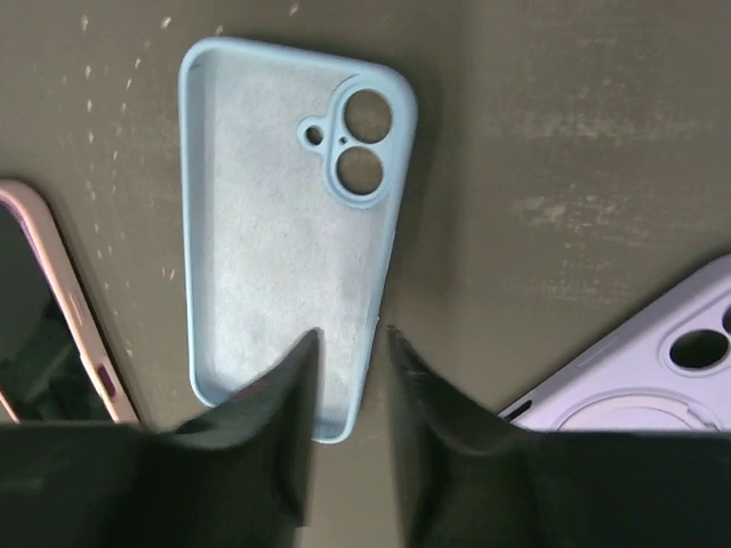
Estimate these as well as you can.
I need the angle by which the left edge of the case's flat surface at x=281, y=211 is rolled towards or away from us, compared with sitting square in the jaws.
13° away

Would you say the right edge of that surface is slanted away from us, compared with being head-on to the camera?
nope

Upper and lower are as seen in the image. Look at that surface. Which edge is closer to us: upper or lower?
upper

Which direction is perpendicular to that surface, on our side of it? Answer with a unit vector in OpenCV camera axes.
[-0.22, 0.42, -0.88]

